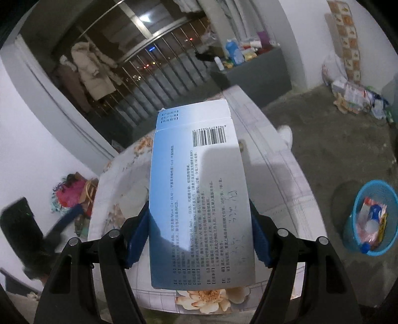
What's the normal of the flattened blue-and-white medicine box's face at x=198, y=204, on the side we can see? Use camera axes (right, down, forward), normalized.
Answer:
x=-0.15, y=-0.45, z=-0.88
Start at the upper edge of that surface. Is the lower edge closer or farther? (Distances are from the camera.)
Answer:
Closer
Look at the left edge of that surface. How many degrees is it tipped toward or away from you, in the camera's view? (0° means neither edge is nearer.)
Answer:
Away from me by 9°
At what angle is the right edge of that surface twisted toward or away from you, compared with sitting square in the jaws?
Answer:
Toward me by 9°
